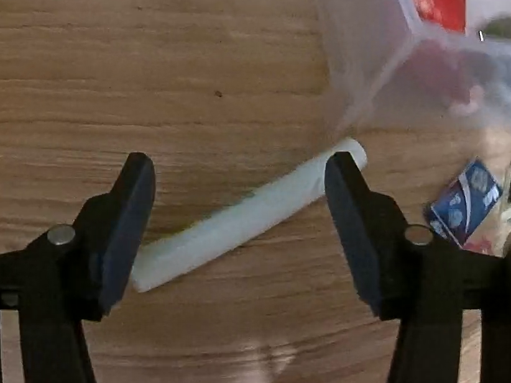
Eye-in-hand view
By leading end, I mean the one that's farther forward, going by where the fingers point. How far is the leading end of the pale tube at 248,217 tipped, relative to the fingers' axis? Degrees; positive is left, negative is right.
-57
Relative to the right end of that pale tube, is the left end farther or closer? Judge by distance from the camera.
closer
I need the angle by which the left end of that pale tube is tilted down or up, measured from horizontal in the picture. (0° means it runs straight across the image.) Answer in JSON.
{"direction": "down", "degrees": 32}
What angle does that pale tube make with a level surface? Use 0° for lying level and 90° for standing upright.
1°
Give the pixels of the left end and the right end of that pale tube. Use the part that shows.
131,282 and 359,142
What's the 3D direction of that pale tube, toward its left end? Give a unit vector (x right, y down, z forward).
x=-0.79, y=0.49, z=-0.36
